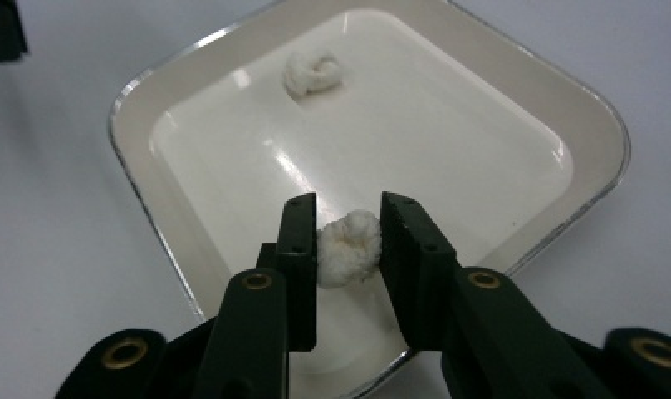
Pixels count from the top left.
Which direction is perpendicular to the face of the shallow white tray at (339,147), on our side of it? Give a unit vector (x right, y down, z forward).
x=-0.07, y=-0.48, z=-0.88
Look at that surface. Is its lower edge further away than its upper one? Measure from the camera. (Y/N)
N
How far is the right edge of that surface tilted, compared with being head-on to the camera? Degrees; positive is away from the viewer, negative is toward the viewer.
-5
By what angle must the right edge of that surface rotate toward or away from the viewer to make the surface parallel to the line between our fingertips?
turn it away from the viewer by 7°
